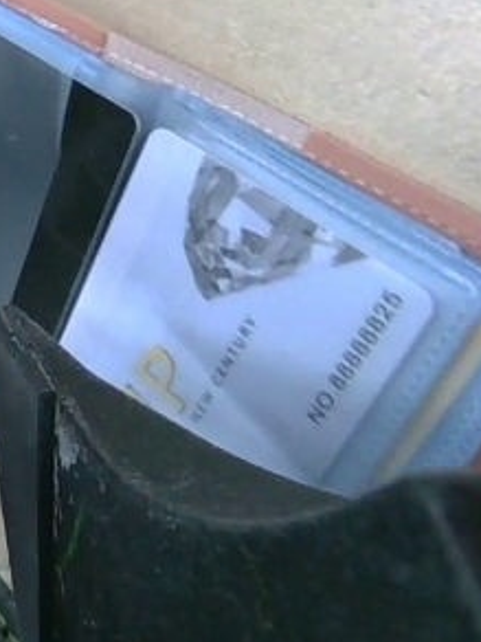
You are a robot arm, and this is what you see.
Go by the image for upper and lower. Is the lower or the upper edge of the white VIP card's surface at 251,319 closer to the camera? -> the upper edge
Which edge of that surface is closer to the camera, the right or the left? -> the right edge
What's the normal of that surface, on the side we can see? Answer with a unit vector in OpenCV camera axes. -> (-0.52, 0.20, -0.83)
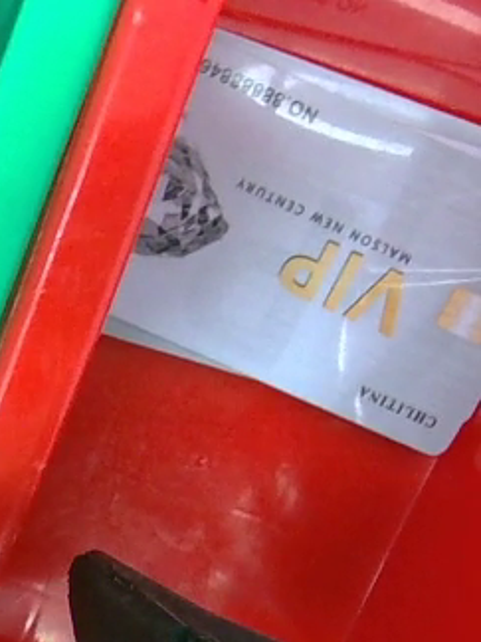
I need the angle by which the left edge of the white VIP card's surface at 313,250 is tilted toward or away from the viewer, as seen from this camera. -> 26 deg toward the viewer
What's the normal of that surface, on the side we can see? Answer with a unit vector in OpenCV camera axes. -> (0.38, 0.05, -0.92)
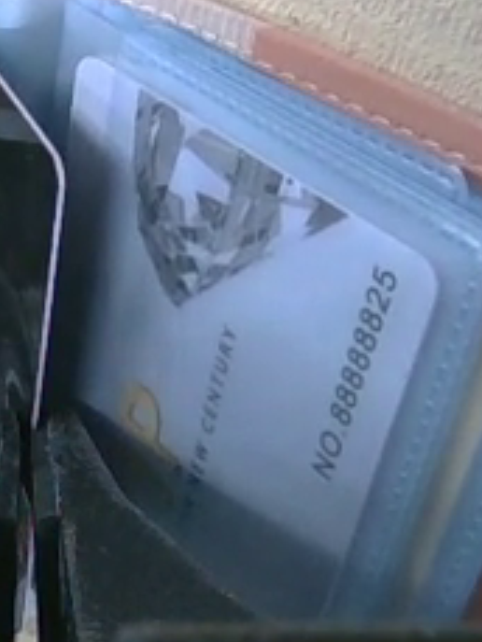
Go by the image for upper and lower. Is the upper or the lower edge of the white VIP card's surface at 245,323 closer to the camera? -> the upper edge
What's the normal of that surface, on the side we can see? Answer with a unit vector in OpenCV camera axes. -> (-0.62, 0.29, -0.72)
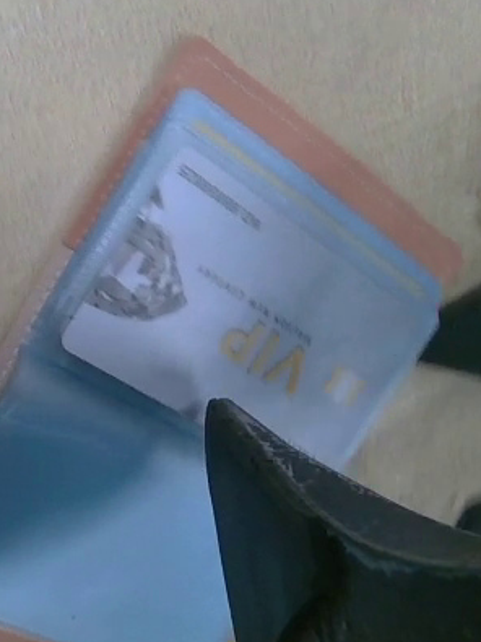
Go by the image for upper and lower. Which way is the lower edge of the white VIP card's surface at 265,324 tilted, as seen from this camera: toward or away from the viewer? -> away from the viewer
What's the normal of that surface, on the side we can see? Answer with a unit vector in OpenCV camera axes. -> (0.49, 0.22, -0.84)
